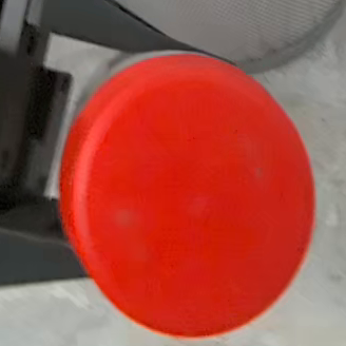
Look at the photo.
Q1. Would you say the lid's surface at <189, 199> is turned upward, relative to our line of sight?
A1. No.

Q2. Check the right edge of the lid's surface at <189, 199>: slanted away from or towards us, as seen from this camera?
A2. Away from us.

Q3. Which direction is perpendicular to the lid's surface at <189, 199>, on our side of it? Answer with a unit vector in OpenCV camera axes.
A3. x=0.15, y=0.24, z=-0.96

